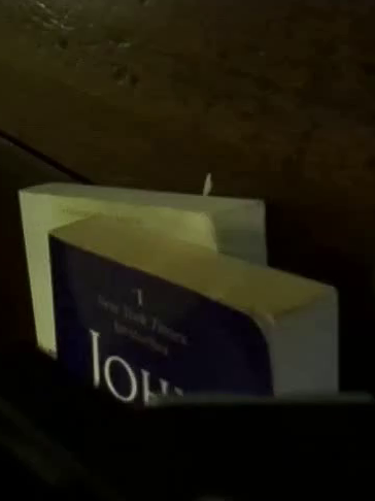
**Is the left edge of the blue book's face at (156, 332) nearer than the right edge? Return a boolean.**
False

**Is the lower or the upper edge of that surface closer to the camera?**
The upper edge.

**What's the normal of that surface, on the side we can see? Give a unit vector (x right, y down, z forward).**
(-0.72, 0.23, -0.66)

